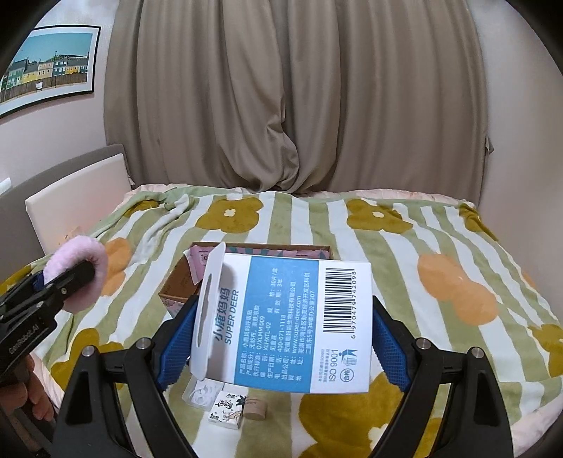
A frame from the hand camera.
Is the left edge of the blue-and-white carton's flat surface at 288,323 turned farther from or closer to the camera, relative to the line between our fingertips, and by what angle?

1 deg farther

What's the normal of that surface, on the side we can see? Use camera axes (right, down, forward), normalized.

(-0.02, -0.50, -0.87)

